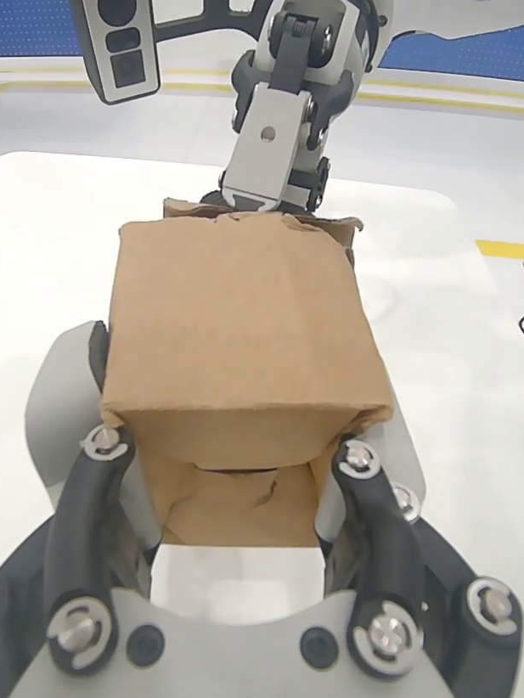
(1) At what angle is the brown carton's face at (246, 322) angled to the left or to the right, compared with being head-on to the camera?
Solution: 4 deg to the right
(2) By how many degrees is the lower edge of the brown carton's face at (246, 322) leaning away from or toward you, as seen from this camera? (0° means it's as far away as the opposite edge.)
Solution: 42 deg toward me
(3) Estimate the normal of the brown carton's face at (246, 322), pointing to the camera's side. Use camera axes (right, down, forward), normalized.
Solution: [0.08, -0.62, -0.78]
